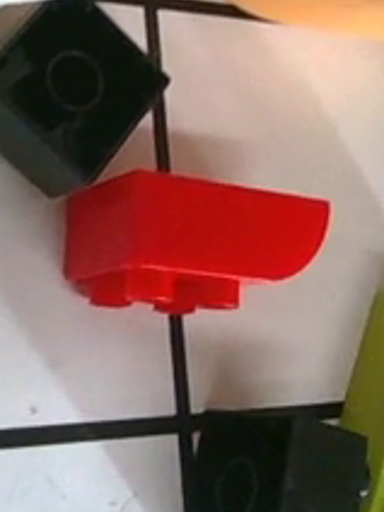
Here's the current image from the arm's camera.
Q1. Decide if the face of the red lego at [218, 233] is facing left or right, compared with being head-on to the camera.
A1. right

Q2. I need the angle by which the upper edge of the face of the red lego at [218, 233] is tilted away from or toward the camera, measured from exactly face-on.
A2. away by 11 degrees

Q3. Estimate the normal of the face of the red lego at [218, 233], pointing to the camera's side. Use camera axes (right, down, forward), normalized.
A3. x=0.53, y=-0.13, z=-0.84

